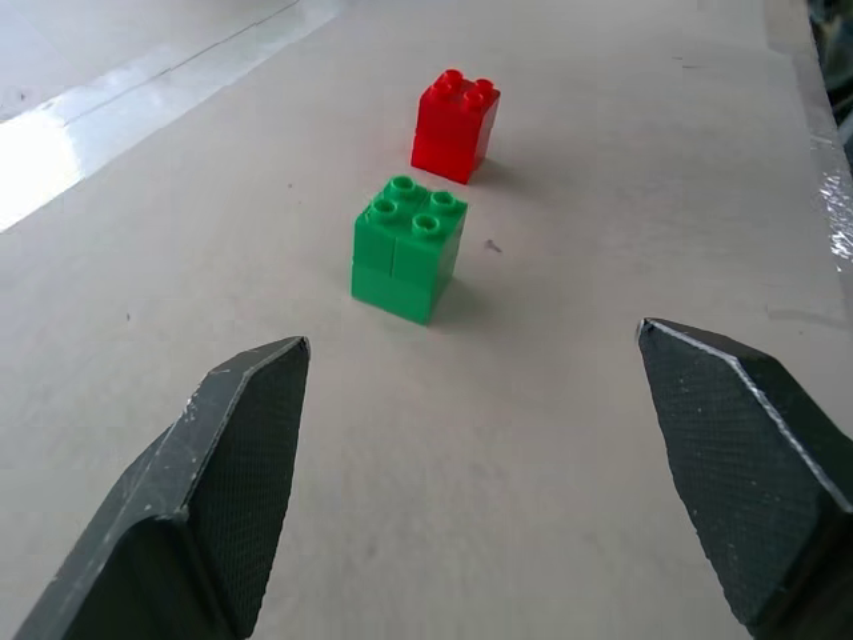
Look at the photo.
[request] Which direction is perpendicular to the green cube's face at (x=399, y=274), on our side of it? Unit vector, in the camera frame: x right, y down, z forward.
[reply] [-0.35, 0.64, -0.69]
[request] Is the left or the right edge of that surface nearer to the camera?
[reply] Right.
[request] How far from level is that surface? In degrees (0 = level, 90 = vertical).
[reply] 86°.
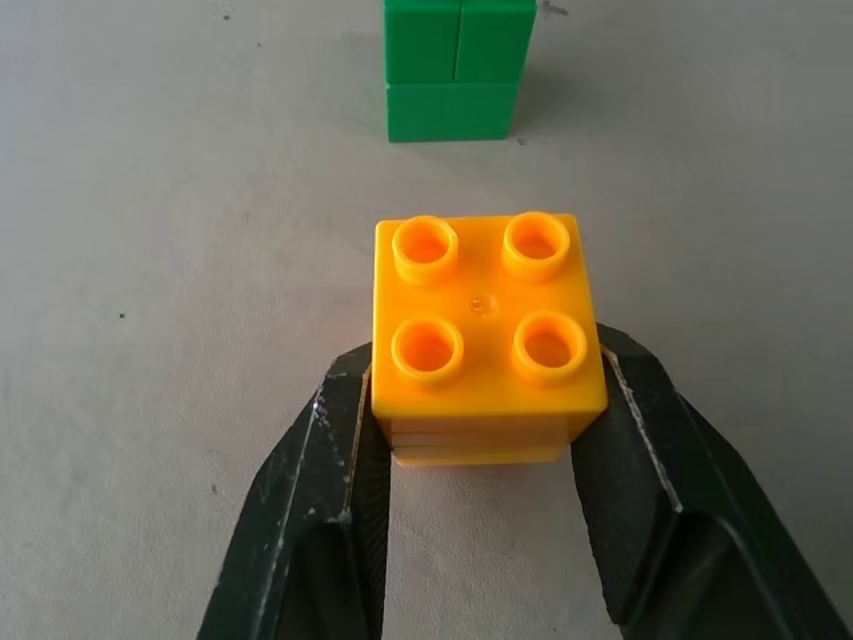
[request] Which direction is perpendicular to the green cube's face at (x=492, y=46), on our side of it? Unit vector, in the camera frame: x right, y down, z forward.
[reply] [0.03, 0.89, -0.46]
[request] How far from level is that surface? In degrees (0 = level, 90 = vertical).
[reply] 85°.
